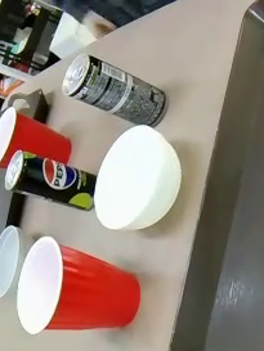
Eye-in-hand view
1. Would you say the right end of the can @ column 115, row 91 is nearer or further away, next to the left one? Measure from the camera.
Further away
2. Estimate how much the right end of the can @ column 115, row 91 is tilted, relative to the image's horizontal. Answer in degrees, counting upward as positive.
-24
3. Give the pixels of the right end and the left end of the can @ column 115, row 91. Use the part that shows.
column 163, row 114 and column 67, row 70
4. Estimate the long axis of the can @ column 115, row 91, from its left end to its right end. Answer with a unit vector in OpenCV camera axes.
x=0.79, y=0.29, z=0.53
